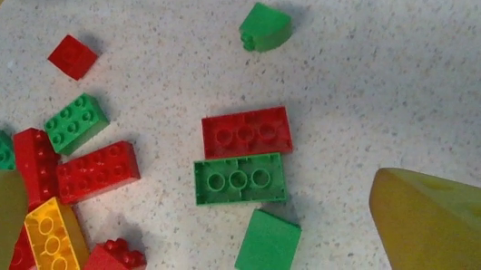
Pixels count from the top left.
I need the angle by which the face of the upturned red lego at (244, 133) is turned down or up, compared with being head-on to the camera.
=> 3° up
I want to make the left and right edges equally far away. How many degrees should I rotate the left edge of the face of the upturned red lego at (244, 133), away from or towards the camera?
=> turn it 5° towards the camera
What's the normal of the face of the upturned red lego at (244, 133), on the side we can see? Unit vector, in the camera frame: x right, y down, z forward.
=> x=-0.10, y=-0.05, z=-0.99
